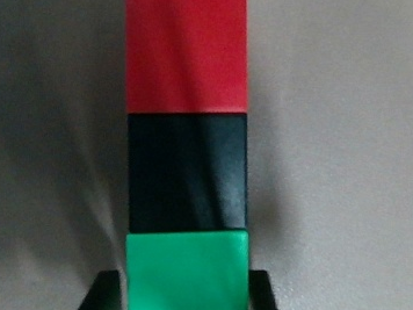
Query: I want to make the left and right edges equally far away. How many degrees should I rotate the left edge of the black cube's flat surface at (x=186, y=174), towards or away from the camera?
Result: Turn it 2 degrees away from the camera.
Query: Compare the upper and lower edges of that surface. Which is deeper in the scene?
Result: Lower.
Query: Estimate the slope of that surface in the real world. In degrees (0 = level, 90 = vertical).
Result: 1 degree.
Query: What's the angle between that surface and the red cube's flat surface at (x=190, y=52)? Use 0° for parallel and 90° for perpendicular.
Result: 1 degree.
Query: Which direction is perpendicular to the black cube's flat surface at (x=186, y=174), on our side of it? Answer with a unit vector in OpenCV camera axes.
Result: (0.07, 0.11, -0.99)
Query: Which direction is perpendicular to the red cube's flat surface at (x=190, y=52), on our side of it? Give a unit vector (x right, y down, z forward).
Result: (0.07, 0.10, -0.99)
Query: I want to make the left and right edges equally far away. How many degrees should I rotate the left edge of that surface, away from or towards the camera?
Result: Turn it 2 degrees away from the camera.
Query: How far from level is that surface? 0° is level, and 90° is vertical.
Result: 1 degree.
